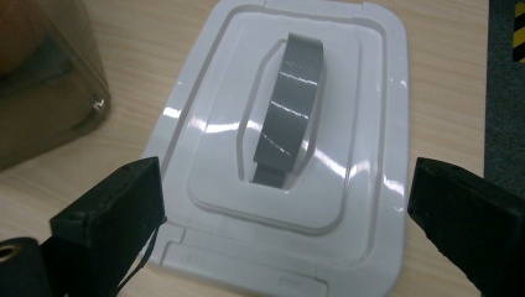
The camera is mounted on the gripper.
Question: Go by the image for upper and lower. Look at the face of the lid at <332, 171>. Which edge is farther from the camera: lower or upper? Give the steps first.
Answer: Normal (right, down, forward): [-0.04, -0.45, -0.89]
Result: Upper.

